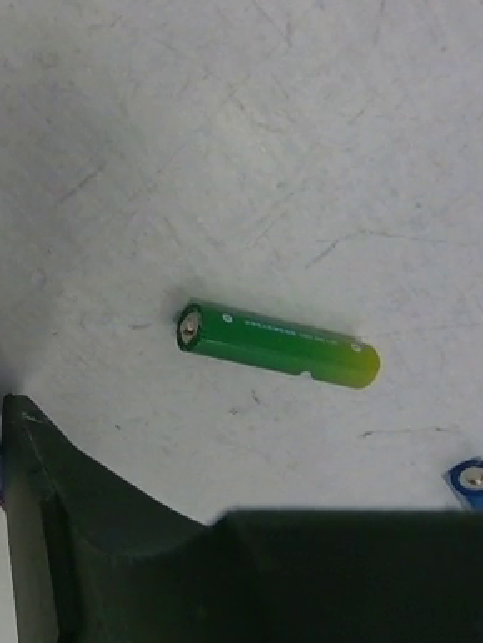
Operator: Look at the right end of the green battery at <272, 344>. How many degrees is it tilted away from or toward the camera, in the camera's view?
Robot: 35 deg away
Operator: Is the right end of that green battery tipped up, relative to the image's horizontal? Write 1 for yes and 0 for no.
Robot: 0
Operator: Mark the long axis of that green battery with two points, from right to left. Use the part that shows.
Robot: <379, 368> and <177, 323>
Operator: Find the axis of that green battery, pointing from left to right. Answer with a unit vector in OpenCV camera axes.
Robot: x=0.82, y=0.20, z=0.53
